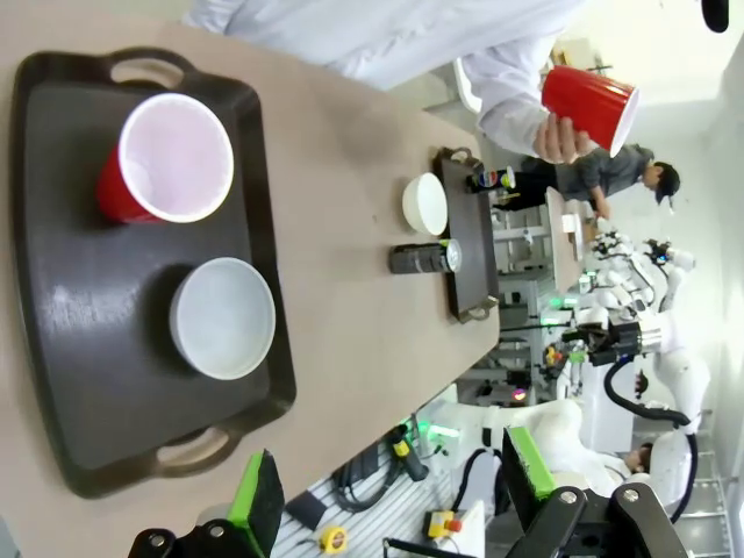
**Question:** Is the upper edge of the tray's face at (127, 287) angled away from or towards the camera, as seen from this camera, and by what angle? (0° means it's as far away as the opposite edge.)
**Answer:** away by 3 degrees

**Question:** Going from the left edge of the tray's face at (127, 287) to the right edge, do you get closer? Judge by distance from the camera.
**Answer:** no

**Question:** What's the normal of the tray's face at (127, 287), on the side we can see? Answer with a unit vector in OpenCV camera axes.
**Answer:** x=0.82, y=-0.06, z=-0.57

